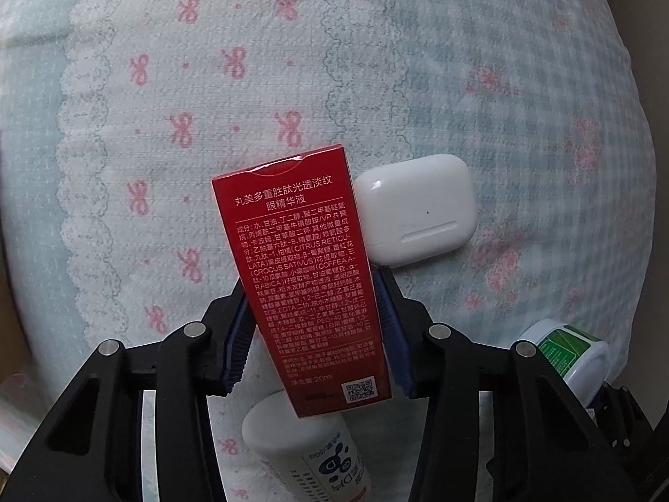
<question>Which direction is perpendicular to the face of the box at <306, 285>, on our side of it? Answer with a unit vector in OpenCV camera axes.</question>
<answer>x=0.10, y=0.29, z=-0.95</answer>
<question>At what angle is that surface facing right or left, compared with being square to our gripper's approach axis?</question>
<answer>right by 2°</answer>
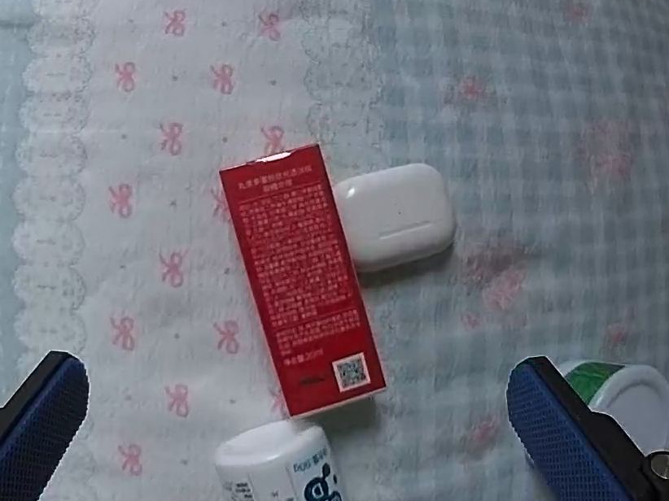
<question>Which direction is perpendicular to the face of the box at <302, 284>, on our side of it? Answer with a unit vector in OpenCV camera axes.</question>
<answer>x=0.17, y=-0.01, z=-0.99</answer>
